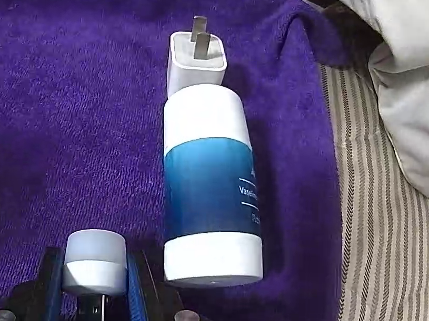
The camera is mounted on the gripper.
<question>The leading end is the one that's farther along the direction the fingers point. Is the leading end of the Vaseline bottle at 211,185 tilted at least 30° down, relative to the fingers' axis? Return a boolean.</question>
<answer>false</answer>
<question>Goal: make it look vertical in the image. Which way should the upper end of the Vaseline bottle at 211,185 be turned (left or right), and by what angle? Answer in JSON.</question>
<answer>{"turn": "right", "degrees": 4}</answer>
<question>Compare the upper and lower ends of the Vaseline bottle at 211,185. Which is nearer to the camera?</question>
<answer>the lower end</answer>
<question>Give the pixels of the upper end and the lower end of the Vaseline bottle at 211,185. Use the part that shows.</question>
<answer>200,83 and 215,288</answer>
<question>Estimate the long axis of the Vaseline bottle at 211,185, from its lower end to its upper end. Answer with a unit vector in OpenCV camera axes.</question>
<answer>x=-0.09, y=-0.89, z=0.45</answer>
